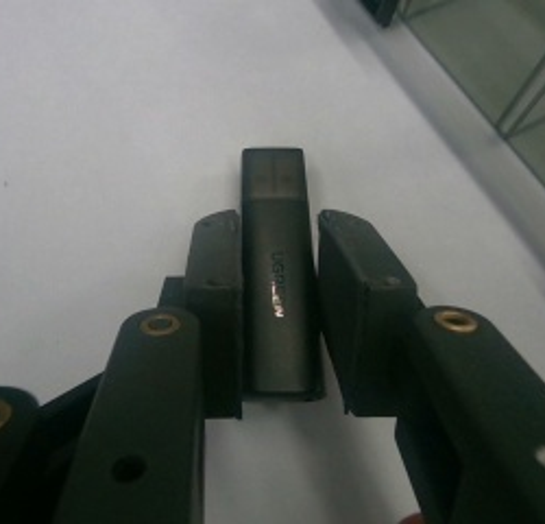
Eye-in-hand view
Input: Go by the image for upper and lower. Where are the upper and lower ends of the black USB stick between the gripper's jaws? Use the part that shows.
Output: x=275, y=148 and x=279, y=401
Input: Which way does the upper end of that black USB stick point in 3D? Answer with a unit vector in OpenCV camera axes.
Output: x=-0.01, y=-0.93, z=0.36
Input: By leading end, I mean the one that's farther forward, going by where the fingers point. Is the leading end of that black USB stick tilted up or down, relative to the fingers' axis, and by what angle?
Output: Up by 51 degrees.
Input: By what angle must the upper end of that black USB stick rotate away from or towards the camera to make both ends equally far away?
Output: Turn it towards the camera by 21 degrees.
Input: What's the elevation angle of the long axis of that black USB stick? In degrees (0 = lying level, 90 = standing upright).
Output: 0 degrees.
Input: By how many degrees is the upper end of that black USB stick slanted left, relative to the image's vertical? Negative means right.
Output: 1
